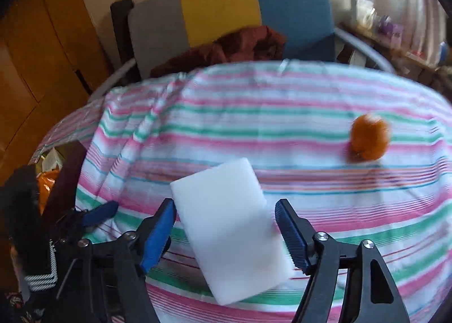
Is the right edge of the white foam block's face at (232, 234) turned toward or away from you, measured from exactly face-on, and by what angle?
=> 3° away
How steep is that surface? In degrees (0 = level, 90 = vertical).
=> 20°
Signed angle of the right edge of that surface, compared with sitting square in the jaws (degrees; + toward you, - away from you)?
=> -1
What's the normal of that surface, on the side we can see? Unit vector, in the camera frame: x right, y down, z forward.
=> [0.02, -0.32, -0.95]
